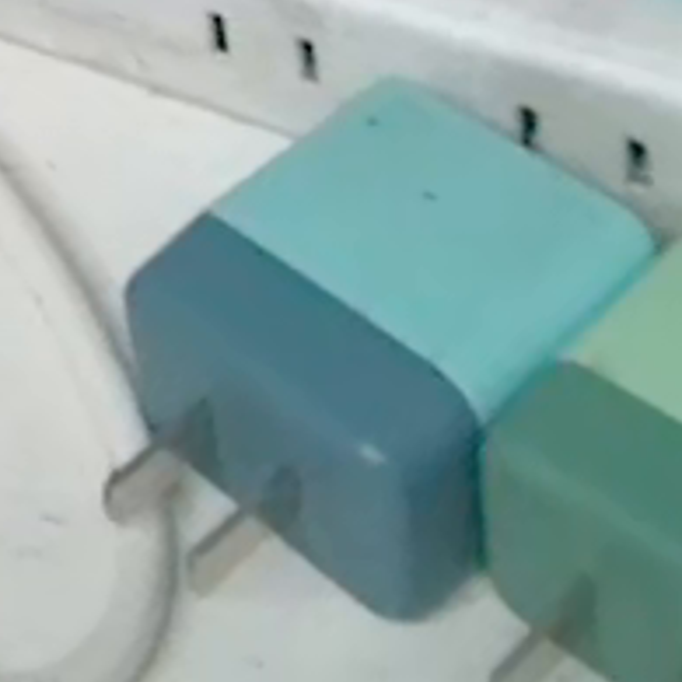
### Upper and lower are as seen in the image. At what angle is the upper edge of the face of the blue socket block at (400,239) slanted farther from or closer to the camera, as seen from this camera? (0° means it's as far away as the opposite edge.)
45° farther.

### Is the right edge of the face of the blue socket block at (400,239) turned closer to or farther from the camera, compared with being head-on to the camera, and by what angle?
2° closer.

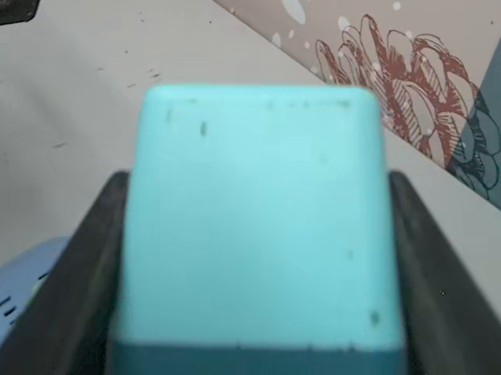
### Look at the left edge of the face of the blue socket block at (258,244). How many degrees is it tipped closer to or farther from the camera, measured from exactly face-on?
2° farther.

